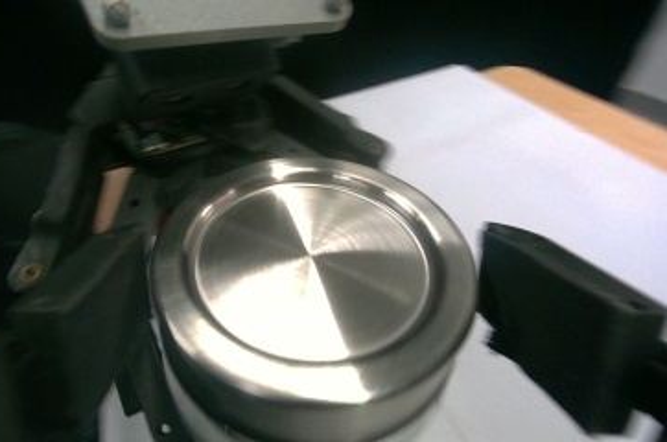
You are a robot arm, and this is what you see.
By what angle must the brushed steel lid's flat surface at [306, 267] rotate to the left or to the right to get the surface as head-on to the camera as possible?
turn it left by 7 degrees

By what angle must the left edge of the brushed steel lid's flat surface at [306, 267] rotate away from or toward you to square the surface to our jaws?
turn it away from me by 2 degrees

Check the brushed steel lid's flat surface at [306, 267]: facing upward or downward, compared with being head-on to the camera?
up

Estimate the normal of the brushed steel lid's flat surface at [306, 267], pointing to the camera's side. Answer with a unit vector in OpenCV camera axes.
x=0.15, y=-0.61, z=-0.77

